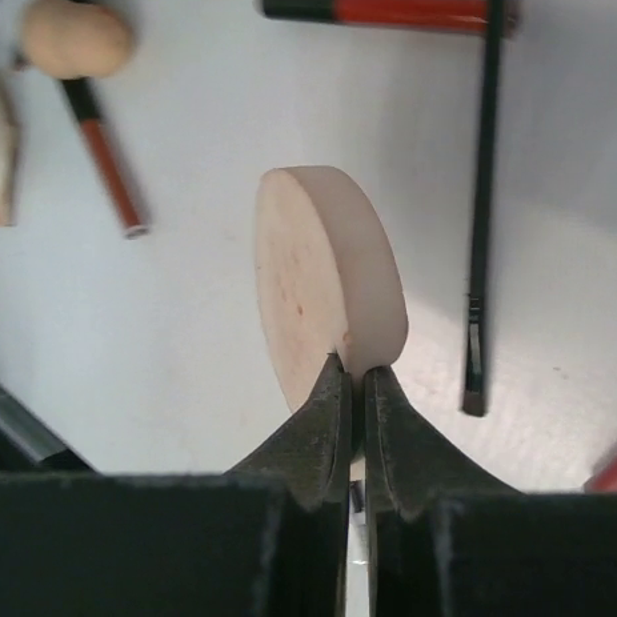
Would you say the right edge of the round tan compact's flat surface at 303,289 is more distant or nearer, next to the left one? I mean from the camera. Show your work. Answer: Normal (right, down, forward): (-0.93, 0.20, -0.32)
Result: Nearer
